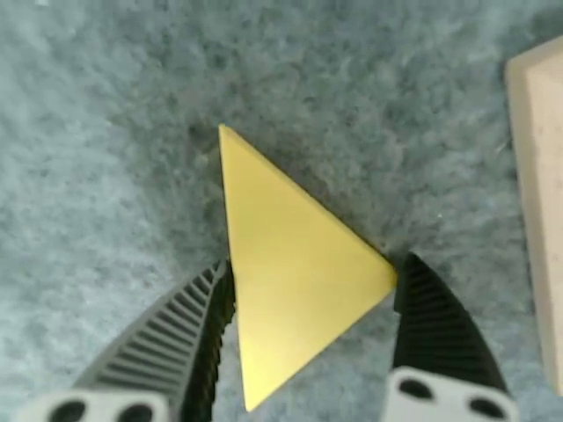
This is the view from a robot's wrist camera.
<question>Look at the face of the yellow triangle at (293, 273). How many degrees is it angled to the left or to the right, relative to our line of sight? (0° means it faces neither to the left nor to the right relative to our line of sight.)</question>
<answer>right by 2 degrees</answer>
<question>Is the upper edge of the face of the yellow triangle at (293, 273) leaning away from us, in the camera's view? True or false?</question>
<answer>false</answer>
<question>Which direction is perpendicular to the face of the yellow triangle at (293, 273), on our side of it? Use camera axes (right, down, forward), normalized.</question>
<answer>[0.01, 0.37, -0.93]</answer>
